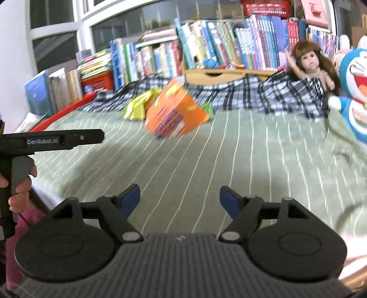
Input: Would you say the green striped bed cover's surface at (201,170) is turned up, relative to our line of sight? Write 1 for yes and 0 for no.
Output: 1
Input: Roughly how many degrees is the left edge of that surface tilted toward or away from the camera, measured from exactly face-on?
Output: away by 5°
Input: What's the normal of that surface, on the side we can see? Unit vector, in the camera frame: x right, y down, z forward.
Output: x=-0.12, y=-0.82, z=-0.57
